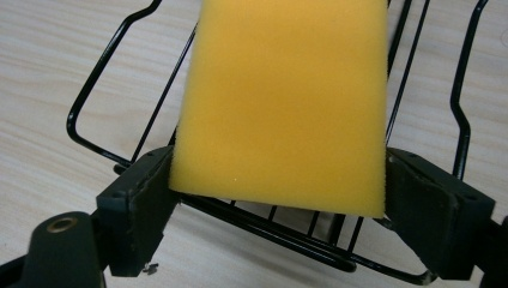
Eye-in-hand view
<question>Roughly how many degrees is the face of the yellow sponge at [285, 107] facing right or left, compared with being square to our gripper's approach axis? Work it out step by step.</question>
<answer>Normal (right, down, forward): [-0.05, -0.01, -1.00]
Fingers: [-0.01, -0.31, 0.95]
Result: left by 3 degrees</answer>
